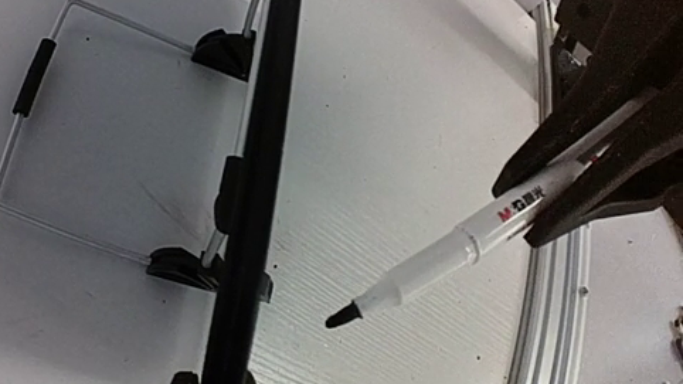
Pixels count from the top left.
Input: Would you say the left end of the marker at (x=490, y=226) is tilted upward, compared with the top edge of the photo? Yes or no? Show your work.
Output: Ends: left (x=328, y=329); right (x=641, y=102)
Result: No
